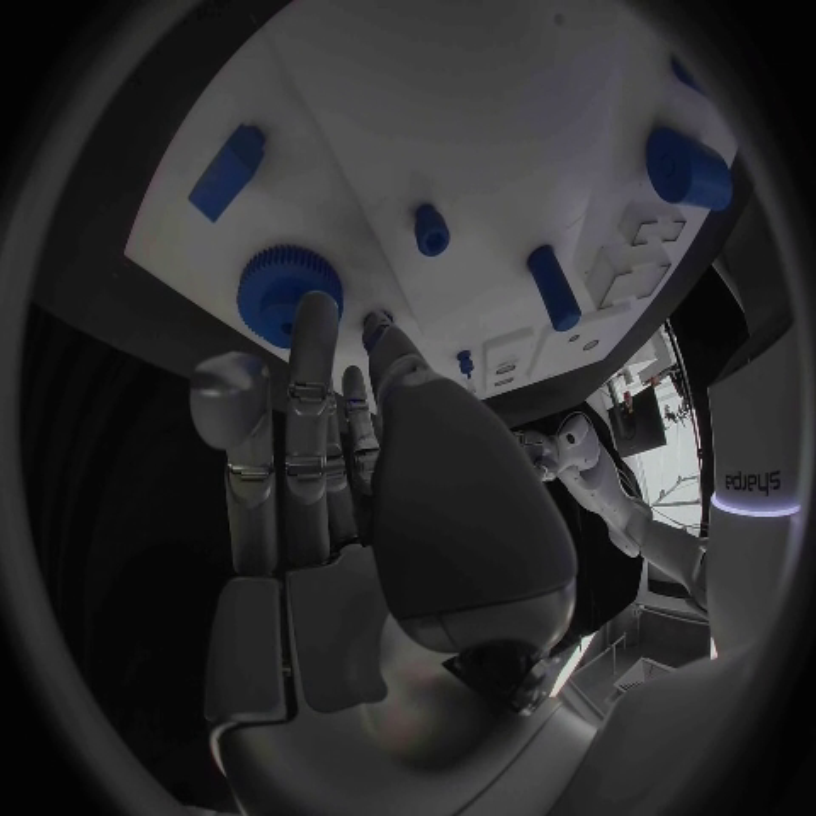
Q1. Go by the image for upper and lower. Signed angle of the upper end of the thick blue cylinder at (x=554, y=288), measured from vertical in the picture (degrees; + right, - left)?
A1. -23

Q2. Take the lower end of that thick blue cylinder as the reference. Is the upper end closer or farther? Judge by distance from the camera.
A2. farther

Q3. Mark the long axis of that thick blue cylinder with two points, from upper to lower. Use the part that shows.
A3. (x=536, y=249) and (x=570, y=328)

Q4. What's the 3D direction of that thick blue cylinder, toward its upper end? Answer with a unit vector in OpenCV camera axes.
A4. (-0.20, -0.95, 0.25)

